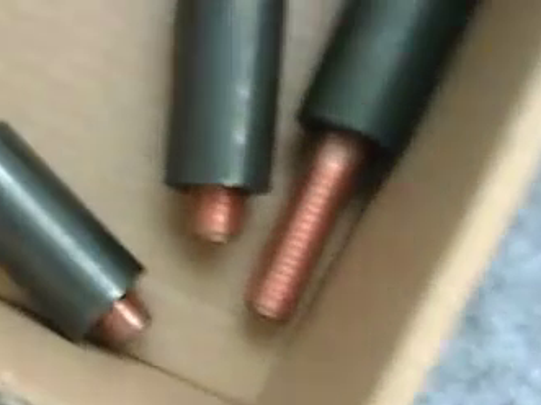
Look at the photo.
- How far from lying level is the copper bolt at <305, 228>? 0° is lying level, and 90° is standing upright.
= 3°
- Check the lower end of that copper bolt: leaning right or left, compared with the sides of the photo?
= left
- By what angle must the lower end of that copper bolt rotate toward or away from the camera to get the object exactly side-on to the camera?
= turn it away from the camera by 2°
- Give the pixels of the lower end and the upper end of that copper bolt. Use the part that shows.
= <263, 317> and <349, 133>
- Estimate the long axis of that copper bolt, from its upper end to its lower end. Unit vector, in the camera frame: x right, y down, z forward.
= (-0.40, 0.92, -0.05)
